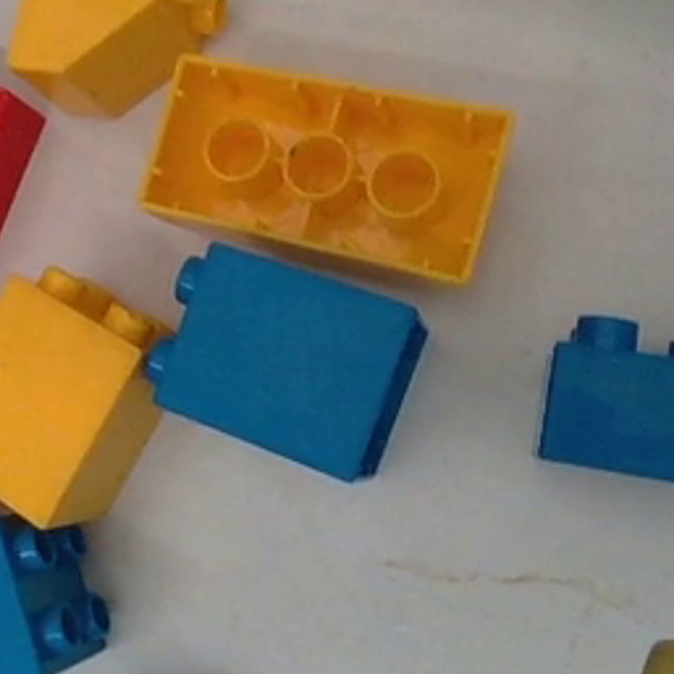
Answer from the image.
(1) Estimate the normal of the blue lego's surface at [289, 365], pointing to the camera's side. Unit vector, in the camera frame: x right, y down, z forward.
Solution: x=-0.15, y=-0.11, z=-0.98
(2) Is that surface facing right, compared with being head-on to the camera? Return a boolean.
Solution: false
